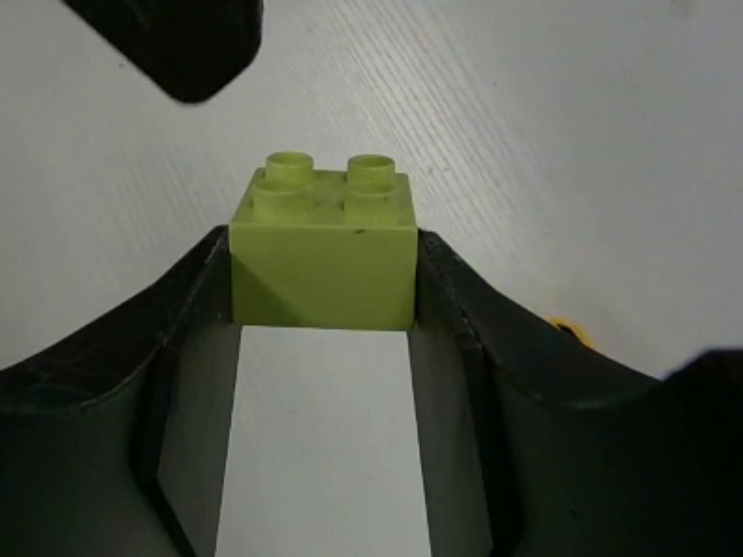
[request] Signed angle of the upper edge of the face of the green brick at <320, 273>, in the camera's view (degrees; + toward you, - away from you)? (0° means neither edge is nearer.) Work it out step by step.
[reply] Normal (right, down, forward): x=-0.04, y=0.46, z=-0.89
Result: 27
